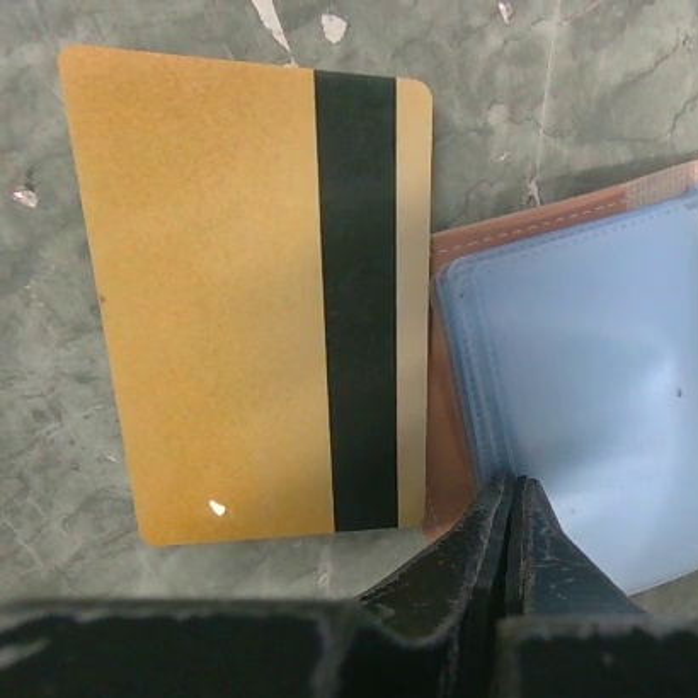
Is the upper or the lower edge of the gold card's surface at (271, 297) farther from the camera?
the lower edge
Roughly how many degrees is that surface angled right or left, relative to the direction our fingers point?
20 degrees right
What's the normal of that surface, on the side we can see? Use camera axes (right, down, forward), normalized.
x=0.03, y=0.30, z=-0.95
